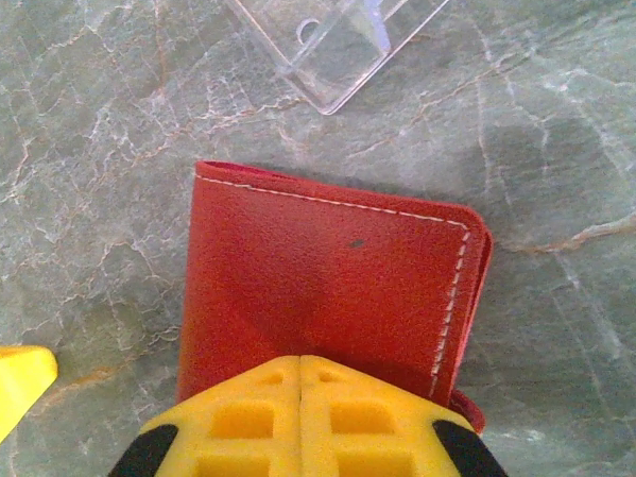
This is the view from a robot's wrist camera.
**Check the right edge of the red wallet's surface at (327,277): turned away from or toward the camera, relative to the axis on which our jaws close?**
toward

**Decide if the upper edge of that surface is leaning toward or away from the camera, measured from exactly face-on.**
toward

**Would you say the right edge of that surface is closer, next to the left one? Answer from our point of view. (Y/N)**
Y

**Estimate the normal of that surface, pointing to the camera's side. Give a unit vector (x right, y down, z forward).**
x=-0.29, y=0.10, z=-0.95

